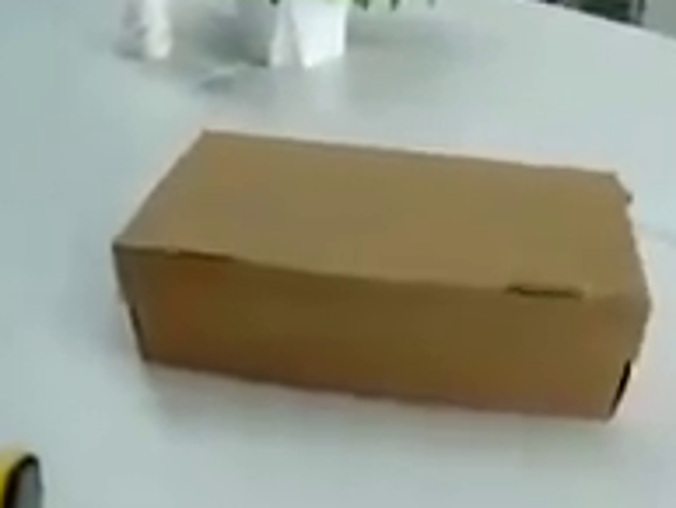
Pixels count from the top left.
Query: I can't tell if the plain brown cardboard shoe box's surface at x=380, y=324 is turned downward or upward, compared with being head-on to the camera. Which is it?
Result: Downward.
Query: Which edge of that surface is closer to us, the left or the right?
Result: The right edge.
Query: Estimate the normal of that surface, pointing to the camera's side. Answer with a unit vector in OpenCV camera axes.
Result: (-0.19, 0.57, -0.80)
